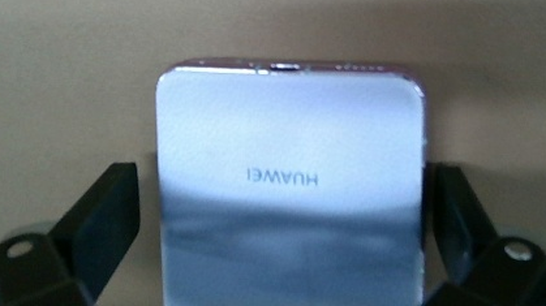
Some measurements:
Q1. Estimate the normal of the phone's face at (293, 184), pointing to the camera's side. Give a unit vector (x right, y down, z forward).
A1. (-0.23, 0.33, -0.92)

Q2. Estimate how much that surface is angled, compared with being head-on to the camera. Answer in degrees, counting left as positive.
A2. 12

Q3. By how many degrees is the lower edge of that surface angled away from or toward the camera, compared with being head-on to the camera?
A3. 23° away.

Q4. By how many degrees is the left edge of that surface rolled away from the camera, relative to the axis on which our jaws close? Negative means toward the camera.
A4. 8

